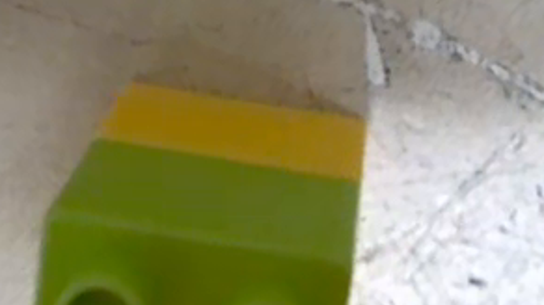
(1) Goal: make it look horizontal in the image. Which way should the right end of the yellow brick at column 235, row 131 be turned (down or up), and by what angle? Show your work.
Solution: Ends: right column 363, row 154; left column 104, row 107
Result: Turn it up by 10°.
